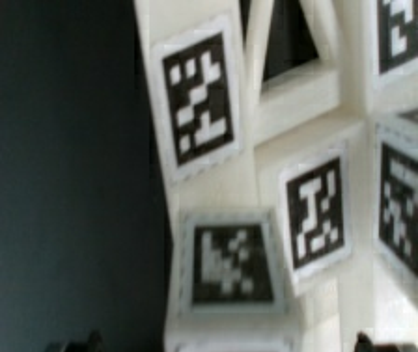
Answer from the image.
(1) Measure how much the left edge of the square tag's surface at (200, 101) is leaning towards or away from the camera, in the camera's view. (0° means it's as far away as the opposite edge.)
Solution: 4° towards
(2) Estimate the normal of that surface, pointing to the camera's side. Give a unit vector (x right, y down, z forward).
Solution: (0.11, 0.25, -0.96)
